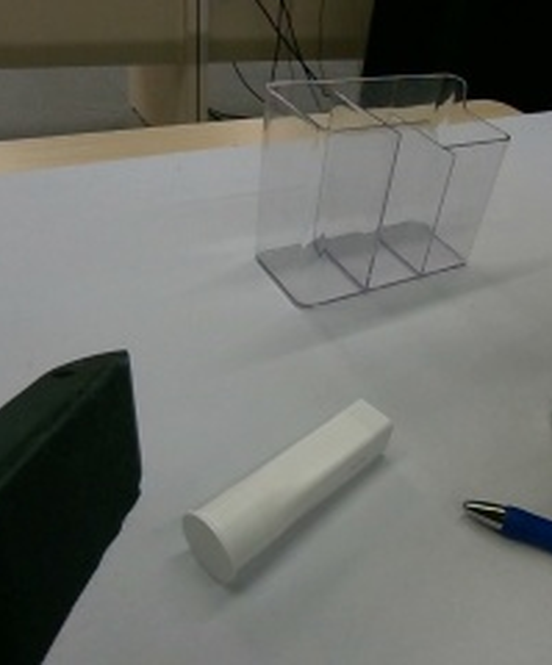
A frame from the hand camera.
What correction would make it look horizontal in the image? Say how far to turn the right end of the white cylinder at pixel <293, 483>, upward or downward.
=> turn it downward by 37 degrees
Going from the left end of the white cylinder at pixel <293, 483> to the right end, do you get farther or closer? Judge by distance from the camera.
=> farther
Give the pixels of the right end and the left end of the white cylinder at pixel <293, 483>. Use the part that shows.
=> <384, 416> and <195, 556>
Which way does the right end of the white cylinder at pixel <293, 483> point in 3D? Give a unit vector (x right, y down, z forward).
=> (0.72, -0.35, 0.60)
